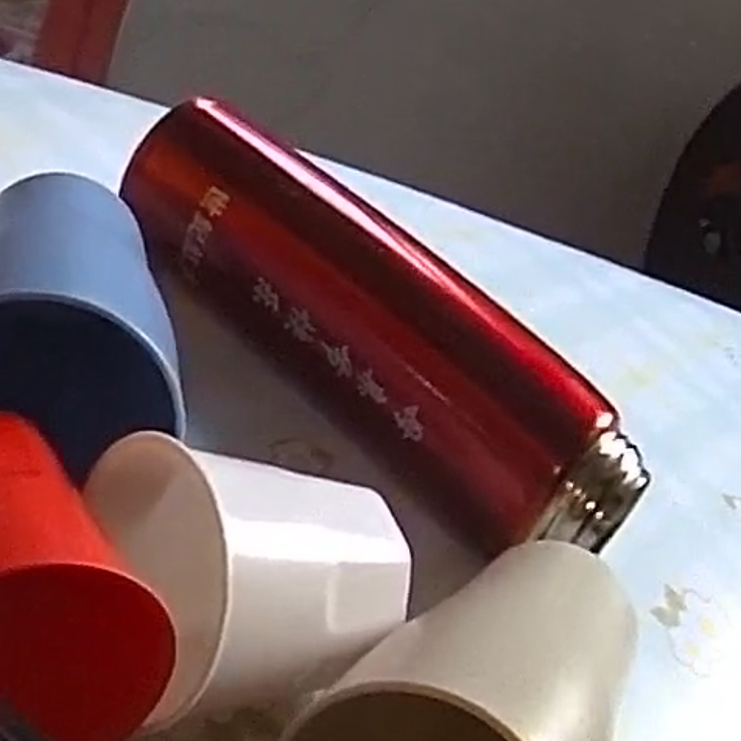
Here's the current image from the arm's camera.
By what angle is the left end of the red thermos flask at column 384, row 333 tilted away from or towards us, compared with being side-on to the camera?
away from us by 20 degrees
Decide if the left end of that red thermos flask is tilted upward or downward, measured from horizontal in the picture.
upward
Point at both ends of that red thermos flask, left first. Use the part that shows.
column 139, row 148 and column 612, row 536
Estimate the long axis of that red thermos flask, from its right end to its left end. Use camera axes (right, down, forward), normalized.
(-0.75, -0.59, 0.31)
